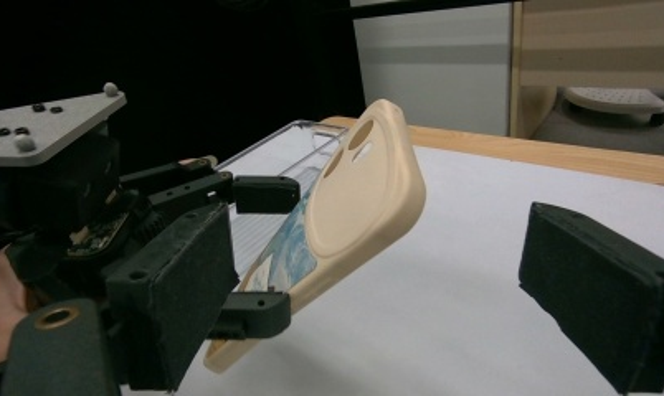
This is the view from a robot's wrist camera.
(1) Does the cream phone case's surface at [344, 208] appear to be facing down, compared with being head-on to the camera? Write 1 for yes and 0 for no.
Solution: 0
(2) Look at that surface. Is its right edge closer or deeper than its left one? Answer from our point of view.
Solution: Closer
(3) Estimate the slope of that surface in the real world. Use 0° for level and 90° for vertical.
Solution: 39 deg
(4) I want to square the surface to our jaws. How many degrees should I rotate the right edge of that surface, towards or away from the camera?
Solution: Turn it 50 deg away from the camera
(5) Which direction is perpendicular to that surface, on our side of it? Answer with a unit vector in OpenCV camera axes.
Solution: [-0.78, -0.45, -0.43]
